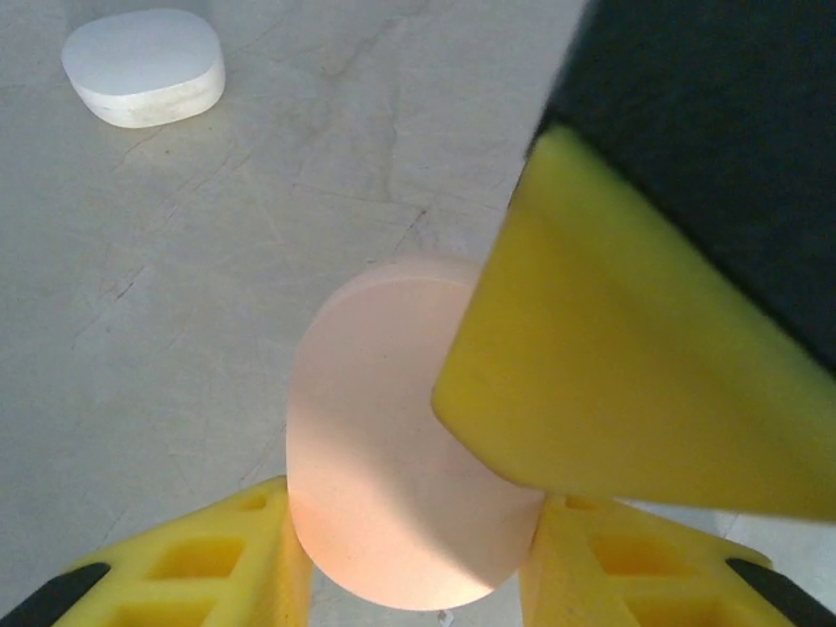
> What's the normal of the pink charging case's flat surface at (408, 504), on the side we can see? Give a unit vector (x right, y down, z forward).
(-0.04, 0.28, -0.96)
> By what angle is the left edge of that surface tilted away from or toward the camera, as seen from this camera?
4 degrees away from the camera
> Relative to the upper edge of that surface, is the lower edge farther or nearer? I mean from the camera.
Farther
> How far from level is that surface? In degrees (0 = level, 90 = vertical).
37 degrees
